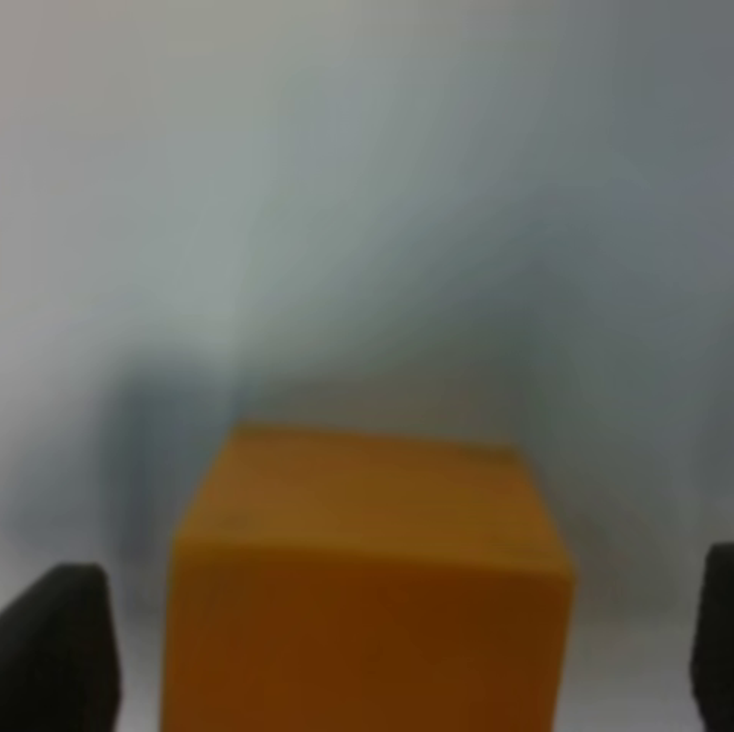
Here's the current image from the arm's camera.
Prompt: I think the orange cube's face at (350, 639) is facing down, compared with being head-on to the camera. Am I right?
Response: Yes.

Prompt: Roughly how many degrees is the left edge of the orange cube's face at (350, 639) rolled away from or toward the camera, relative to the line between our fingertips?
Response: 2° away from the camera.

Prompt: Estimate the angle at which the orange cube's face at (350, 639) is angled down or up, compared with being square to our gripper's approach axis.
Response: 12° up.

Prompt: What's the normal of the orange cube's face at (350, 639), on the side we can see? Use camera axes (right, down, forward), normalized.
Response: (0.00, 0.18, -0.98)

